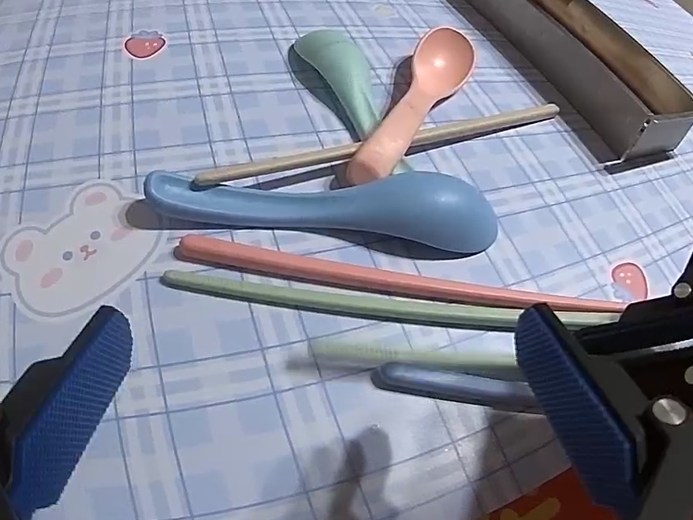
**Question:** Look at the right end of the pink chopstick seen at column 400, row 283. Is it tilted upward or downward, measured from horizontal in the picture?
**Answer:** down

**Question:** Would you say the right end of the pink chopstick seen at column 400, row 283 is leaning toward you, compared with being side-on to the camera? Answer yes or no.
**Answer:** no

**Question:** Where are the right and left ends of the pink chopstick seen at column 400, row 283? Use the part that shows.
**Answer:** column 624, row 308 and column 177, row 244

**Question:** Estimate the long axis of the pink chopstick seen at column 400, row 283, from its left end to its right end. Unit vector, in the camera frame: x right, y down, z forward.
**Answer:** x=0.97, y=0.16, z=0.15

